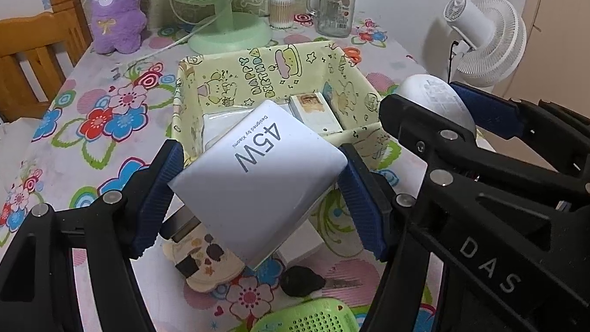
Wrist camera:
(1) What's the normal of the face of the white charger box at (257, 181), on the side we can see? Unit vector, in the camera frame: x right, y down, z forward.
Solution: x=0.14, y=-0.34, z=-0.93
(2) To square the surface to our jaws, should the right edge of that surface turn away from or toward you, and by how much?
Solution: 0 deg
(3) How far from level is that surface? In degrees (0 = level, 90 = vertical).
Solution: 15 deg
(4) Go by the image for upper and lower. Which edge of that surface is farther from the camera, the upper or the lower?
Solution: upper
